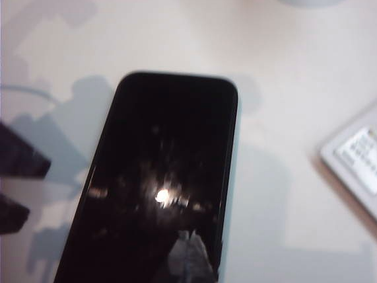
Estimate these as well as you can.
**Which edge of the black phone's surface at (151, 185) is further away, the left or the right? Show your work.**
Normal (right, down, forward): [-0.15, -0.36, -0.92]
Result: left

